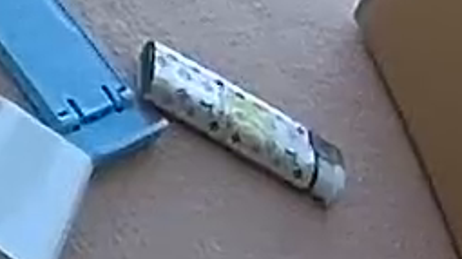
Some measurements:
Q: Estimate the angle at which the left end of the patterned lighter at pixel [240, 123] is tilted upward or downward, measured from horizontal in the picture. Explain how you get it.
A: Ends: left [135, 61]; right [343, 189]
Result: up by 32 degrees
